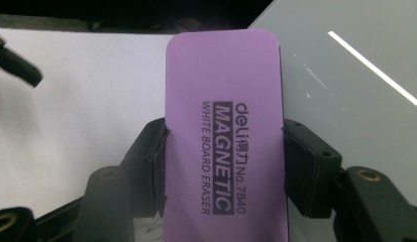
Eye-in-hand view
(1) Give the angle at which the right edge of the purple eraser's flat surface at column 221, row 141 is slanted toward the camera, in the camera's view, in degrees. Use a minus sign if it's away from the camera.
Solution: 1
